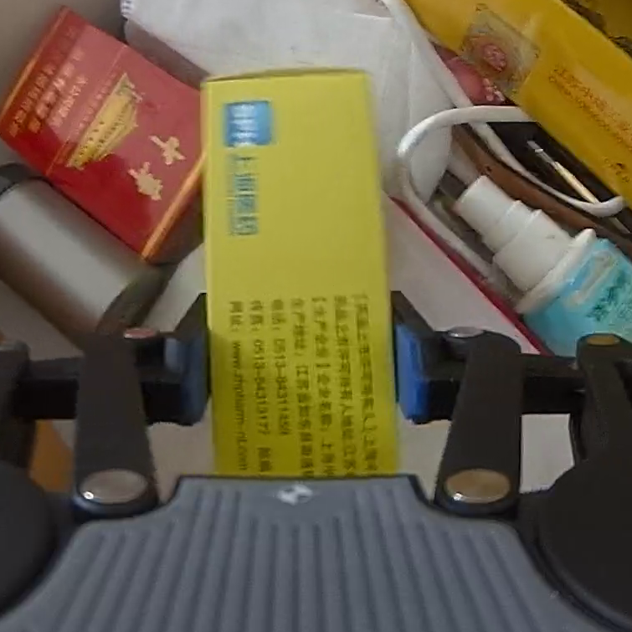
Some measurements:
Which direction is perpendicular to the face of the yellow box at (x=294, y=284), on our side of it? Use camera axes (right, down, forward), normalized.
[0.01, -0.07, -1.00]
